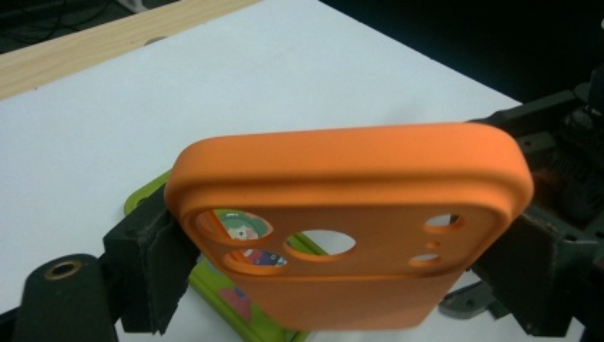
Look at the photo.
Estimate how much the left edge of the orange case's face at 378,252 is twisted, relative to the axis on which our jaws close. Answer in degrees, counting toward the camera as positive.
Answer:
-2
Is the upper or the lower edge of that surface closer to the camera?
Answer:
Upper
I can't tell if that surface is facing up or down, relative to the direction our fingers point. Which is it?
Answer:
Down
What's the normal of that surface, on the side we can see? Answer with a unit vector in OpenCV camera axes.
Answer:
(-0.04, 0.77, -0.64)
